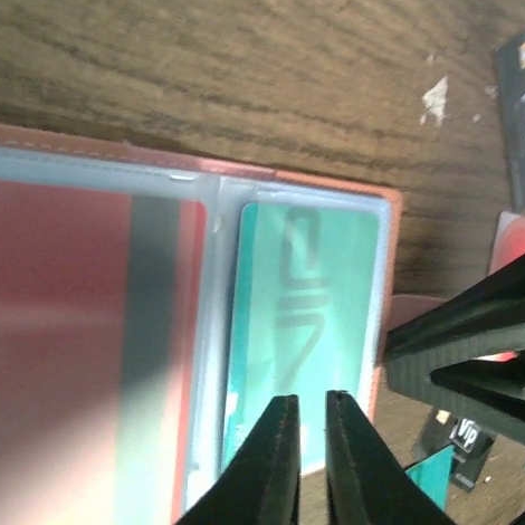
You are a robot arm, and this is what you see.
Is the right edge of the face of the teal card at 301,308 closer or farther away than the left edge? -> Farther away.
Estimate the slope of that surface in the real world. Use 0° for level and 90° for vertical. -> 3 degrees.
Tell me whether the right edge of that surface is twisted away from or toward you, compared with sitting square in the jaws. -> Away from me.
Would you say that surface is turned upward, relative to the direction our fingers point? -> Yes.
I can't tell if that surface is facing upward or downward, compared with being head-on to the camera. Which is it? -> Downward.
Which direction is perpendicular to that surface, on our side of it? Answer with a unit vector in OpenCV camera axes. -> (0.54, 0.15, -0.83)
